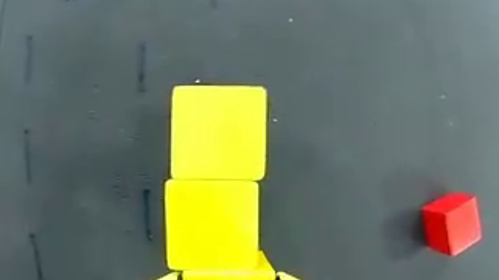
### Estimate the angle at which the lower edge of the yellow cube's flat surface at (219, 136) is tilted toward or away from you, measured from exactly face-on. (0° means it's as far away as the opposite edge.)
3 deg toward

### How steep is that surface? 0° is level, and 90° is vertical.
1 deg

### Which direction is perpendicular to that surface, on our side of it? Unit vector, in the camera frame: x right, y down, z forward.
x=0.07, y=-0.04, z=-1.00

